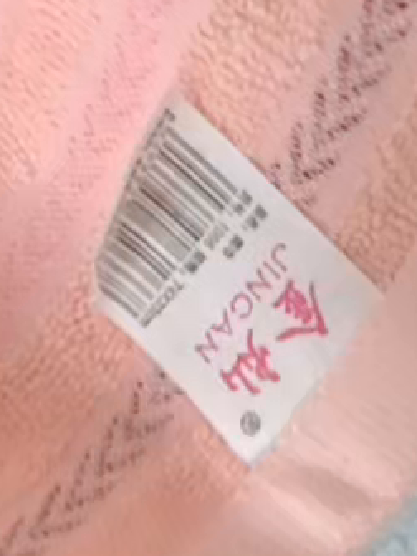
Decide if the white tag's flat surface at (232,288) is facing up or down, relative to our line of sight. Down.
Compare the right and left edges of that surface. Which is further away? The left edge.
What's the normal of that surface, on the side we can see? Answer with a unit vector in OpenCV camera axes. [-0.29, 0.17, -0.94]
